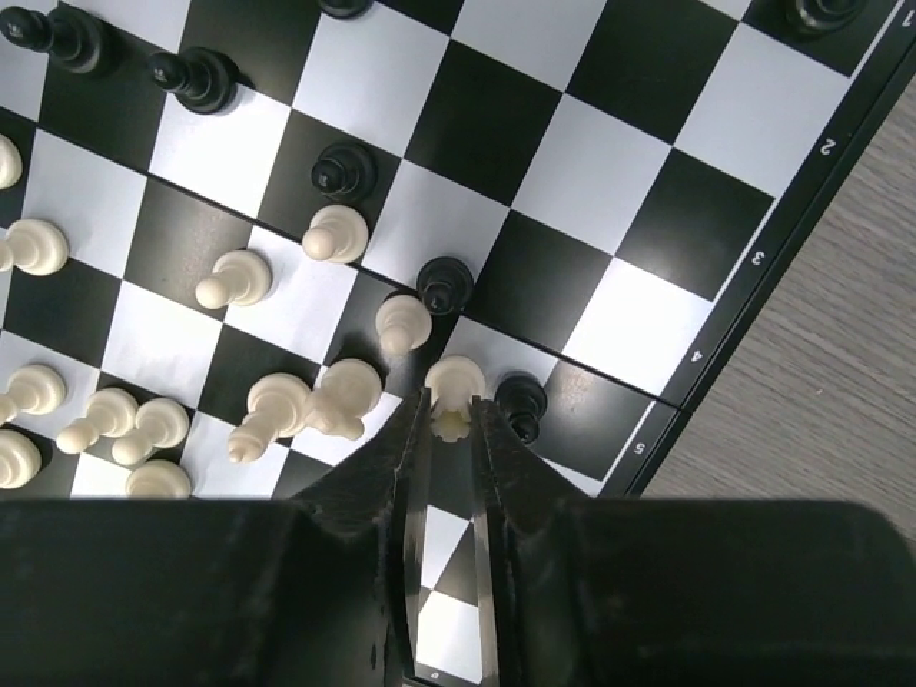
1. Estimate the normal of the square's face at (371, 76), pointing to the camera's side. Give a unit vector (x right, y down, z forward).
x=-0.05, y=0.32, z=-0.94
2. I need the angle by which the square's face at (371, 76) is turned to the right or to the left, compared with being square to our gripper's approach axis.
to the left by 3 deg
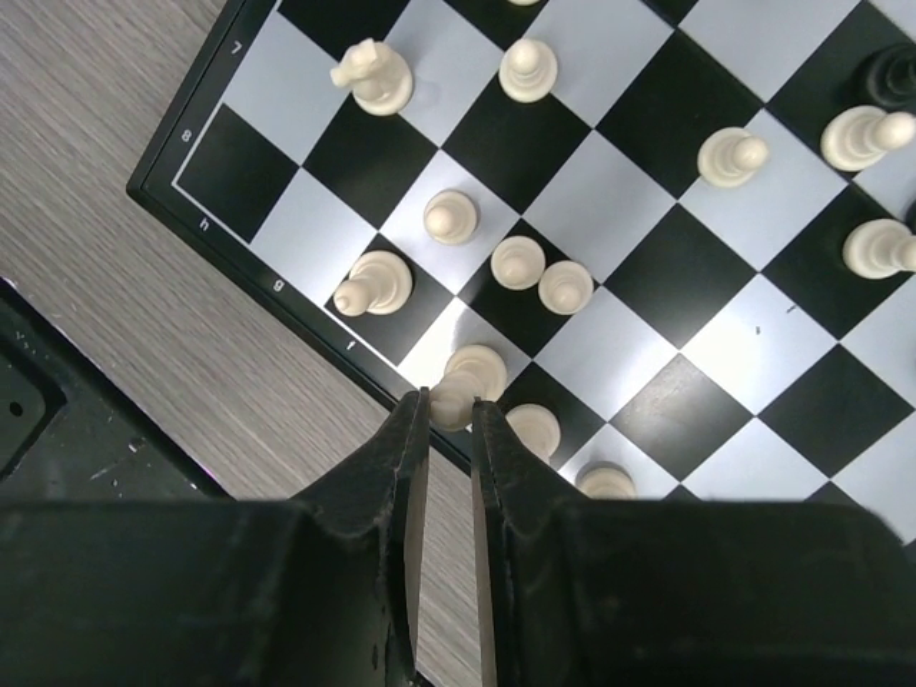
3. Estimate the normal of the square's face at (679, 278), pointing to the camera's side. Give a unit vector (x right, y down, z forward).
x=-0.16, y=0.26, z=-0.95
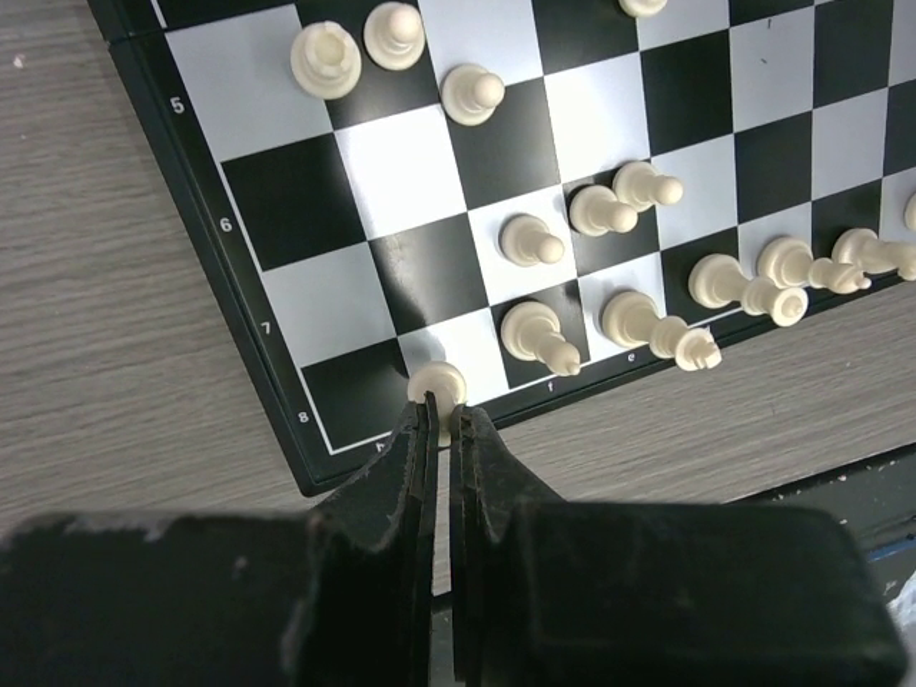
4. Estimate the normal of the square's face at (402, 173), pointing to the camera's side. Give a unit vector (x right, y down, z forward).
x=0.25, y=0.33, z=-0.91
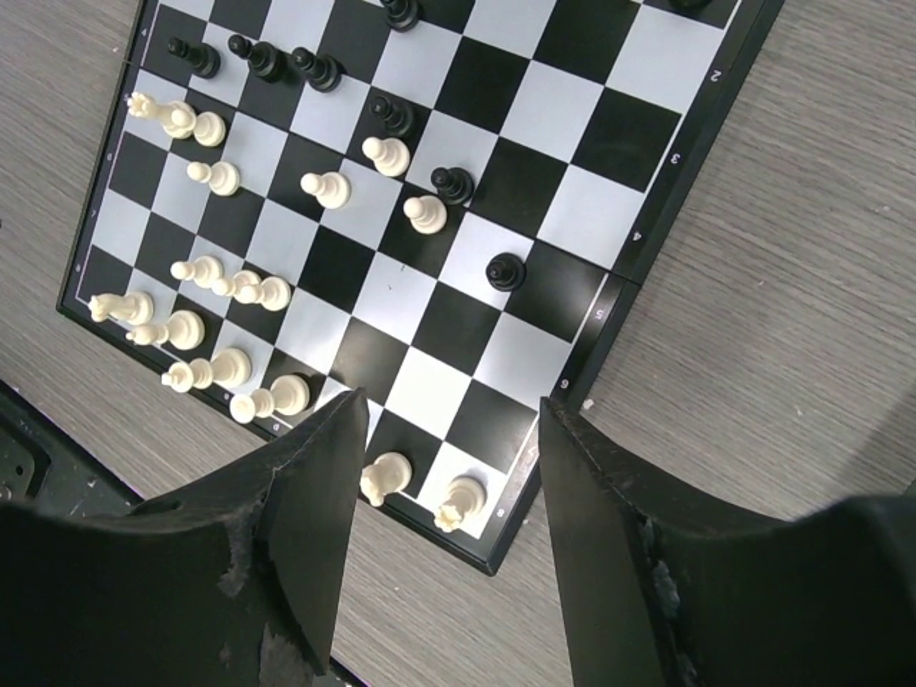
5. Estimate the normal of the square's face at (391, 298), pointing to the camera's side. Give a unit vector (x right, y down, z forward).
x=-0.30, y=0.09, z=-0.95
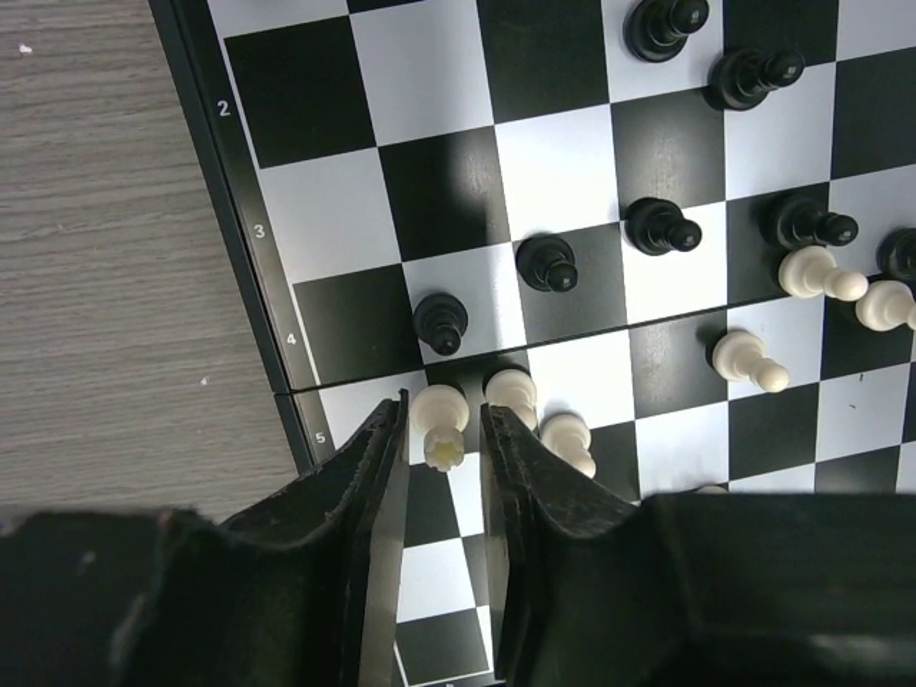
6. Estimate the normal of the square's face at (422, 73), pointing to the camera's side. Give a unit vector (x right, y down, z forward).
x=0.08, y=0.33, z=-0.94
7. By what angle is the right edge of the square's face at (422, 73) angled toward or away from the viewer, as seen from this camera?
away from the viewer by 1 deg
